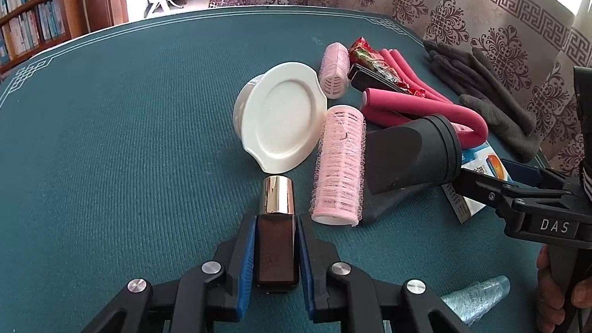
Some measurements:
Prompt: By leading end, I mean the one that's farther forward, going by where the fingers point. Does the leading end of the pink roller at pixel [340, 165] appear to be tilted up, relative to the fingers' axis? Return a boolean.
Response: True

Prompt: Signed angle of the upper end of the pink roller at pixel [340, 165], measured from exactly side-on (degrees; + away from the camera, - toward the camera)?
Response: 26

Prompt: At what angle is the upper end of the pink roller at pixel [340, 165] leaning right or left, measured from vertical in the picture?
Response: 5° right.

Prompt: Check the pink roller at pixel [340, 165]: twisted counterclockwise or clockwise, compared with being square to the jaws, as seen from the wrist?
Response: Clockwise.

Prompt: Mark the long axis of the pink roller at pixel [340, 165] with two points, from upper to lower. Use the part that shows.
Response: [345, 105] and [334, 225]

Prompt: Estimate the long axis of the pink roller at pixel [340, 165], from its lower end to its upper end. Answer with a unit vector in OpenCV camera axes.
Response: (0.16, -0.91, 0.39)

